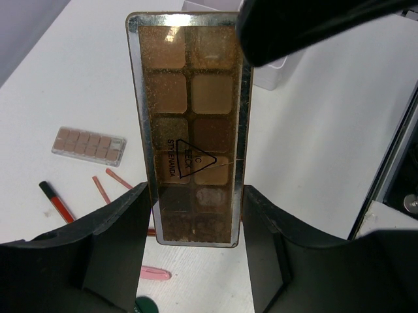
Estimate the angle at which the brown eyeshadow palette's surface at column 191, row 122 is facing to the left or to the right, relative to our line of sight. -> 6° left.
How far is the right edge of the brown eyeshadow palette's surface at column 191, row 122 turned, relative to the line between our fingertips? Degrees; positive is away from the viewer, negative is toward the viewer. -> -2
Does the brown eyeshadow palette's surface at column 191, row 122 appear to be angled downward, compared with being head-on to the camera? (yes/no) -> Yes.
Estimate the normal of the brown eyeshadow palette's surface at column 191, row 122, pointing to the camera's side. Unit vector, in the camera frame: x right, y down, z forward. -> x=-0.04, y=0.47, z=-0.88
